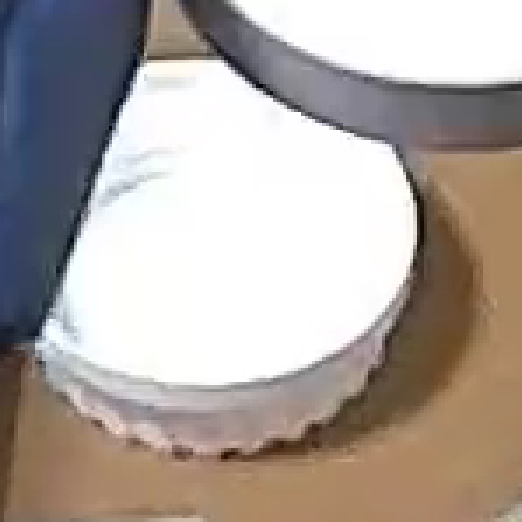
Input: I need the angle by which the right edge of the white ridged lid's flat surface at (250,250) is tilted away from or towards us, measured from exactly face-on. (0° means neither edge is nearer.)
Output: 0 degrees
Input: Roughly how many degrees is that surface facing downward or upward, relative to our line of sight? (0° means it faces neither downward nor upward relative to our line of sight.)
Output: Up by 33 degrees
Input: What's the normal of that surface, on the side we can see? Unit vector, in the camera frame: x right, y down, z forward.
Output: (0.00, -0.54, -0.84)
